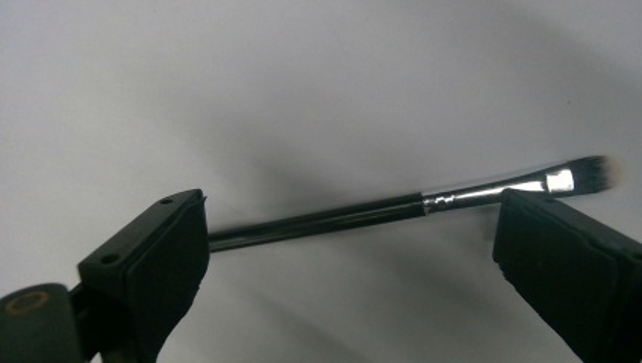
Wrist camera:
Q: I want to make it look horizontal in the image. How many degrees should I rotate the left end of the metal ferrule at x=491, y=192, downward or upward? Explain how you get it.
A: Ends: left x=423, y=207; right x=572, y=174
Result: turn it upward by 13 deg
